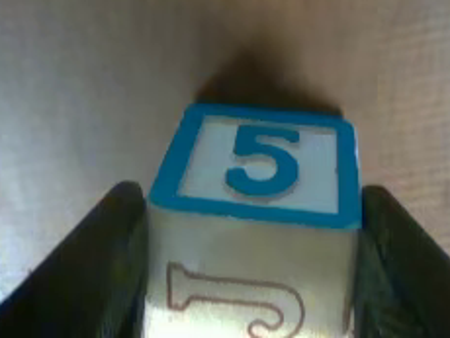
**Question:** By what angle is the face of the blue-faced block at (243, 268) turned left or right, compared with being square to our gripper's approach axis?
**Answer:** 5 degrees left

